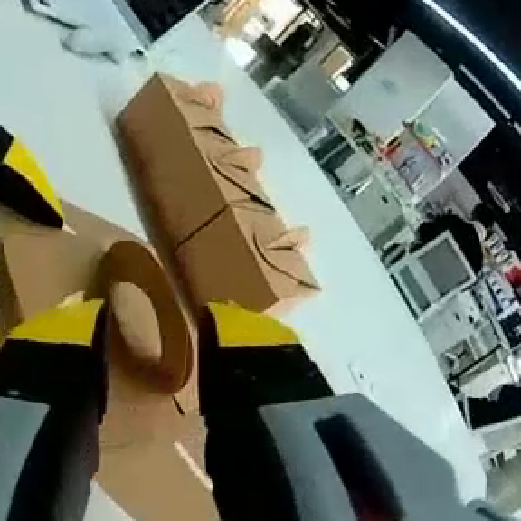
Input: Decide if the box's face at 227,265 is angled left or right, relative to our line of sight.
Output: left
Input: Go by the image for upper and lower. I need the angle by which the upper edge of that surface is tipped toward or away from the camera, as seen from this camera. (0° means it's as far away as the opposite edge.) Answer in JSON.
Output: {"direction": "none", "degrees": 0}
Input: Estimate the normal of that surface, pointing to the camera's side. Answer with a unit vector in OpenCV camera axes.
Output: (-0.50, 0.00, -0.87)
